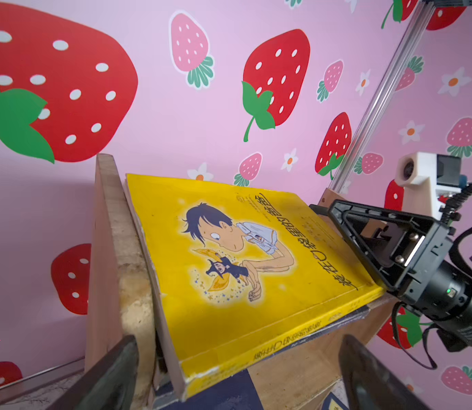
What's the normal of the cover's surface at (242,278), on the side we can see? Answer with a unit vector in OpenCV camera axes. (0.37, -0.81, -0.45)
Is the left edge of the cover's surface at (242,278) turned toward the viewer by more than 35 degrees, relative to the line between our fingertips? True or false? false
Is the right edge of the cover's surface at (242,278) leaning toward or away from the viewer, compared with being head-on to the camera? away
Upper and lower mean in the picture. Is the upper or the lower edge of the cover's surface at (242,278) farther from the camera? upper
